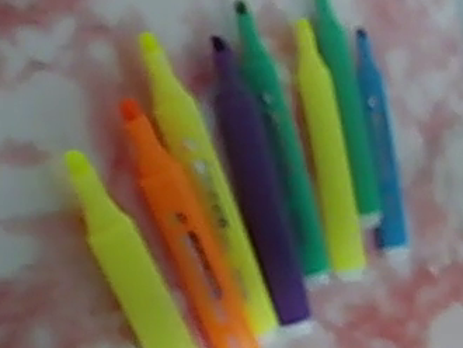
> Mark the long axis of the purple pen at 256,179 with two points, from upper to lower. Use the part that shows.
214,37 and 295,323
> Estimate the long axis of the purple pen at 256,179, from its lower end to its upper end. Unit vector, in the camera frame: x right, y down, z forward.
x=-0.28, y=-0.96, z=-0.04
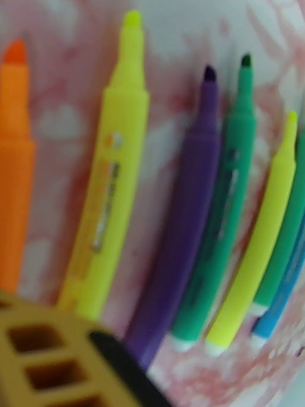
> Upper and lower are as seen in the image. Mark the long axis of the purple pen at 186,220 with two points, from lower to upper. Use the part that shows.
131,366 and 209,65
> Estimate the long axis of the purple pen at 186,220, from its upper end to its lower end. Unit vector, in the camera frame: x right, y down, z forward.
x=-0.22, y=0.98, z=0.02
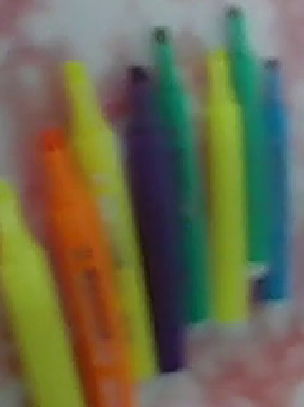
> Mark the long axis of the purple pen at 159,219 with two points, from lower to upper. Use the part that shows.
173,371 and 136,66
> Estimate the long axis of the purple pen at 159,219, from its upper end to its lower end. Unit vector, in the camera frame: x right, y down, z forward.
x=0.16, y=0.98, z=0.07
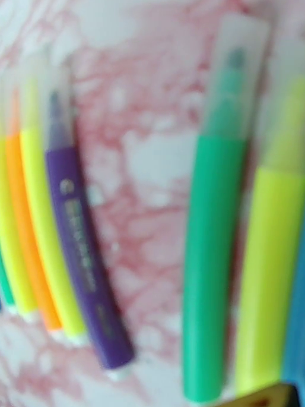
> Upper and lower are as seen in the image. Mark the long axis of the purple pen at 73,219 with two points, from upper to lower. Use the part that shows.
56,66 and 120,368
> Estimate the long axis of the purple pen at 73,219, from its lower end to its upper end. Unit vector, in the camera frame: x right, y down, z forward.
x=-0.24, y=-0.97, z=0.08
